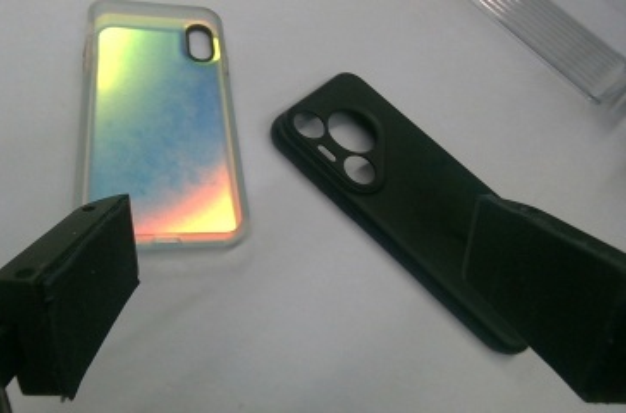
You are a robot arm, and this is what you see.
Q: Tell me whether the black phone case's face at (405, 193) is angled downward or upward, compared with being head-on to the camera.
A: up
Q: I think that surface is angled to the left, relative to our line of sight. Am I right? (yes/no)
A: no
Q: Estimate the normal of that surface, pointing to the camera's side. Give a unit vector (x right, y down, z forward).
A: x=0.34, y=-0.43, z=-0.84
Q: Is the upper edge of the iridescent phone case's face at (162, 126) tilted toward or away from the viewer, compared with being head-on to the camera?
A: away
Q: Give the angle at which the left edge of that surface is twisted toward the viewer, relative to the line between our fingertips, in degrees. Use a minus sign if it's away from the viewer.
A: 13
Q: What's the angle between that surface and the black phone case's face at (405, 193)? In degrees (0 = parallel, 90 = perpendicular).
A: 1°
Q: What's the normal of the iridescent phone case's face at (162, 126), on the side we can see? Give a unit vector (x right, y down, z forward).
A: x=0.34, y=-0.44, z=-0.83
